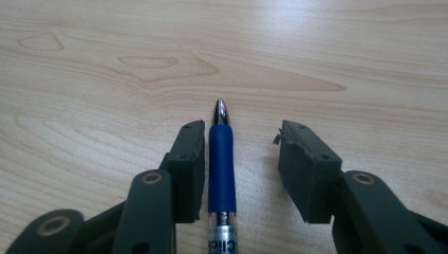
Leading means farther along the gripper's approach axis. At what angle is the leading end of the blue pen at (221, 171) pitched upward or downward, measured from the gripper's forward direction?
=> upward by 45 degrees
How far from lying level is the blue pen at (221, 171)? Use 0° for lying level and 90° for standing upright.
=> 1 degree
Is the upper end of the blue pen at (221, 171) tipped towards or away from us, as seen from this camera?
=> away from us
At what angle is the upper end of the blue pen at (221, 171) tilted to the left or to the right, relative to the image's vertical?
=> to the left by 1 degree
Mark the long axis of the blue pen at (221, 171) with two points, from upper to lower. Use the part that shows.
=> (220, 98) and (222, 253)
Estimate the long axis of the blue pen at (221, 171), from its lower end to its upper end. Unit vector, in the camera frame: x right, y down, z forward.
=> (-0.02, -0.89, 0.45)
